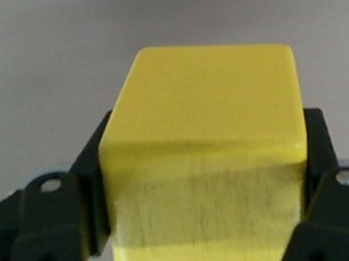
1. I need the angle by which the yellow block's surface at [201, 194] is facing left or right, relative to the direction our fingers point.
2 deg left
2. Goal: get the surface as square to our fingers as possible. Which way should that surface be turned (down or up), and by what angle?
Turn it 7 deg up
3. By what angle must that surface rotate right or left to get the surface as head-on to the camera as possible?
Turn it 8 deg right
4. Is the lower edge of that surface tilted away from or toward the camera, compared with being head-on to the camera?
Away from the camera
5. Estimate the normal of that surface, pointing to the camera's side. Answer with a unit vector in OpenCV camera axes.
x=-0.16, y=0.55, z=-0.82
